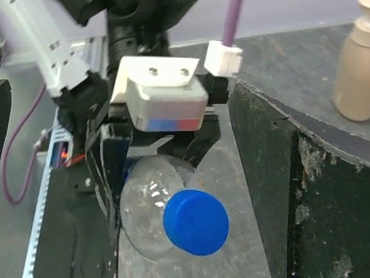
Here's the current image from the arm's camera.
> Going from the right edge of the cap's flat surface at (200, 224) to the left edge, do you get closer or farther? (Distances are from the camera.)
Closer.
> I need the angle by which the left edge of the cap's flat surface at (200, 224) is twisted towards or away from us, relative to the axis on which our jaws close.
8° towards us.
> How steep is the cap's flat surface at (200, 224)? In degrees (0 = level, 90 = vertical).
38°.
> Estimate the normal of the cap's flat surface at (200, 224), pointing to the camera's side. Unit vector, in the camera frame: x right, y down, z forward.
x=0.28, y=-0.10, z=-0.95
